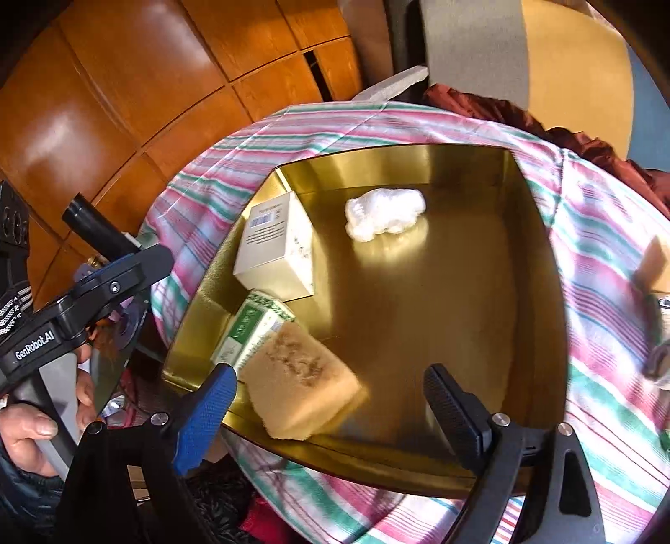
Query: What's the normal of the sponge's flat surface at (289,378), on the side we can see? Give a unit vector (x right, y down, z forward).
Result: x=-0.34, y=-0.65, z=-0.68
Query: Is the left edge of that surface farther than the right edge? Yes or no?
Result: Yes.
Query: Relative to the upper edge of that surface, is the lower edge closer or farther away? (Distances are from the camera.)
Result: Closer.
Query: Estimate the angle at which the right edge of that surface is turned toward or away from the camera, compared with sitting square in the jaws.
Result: 21 degrees toward the camera.
